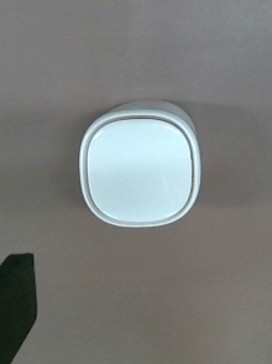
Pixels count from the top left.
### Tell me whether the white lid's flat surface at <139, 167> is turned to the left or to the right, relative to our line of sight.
To the left.

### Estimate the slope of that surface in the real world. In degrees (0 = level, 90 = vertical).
0 degrees.

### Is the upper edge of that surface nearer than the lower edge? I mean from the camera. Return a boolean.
True

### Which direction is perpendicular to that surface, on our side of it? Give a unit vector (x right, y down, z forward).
x=-0.15, y=0.30, z=-0.94

